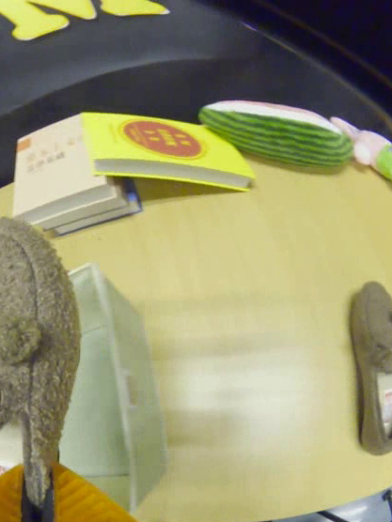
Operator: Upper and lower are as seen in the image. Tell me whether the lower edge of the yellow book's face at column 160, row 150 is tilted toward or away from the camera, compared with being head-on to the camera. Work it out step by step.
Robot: Normal (right, down, forward): x=0.39, y=-0.51, z=-0.77
Result: Toward
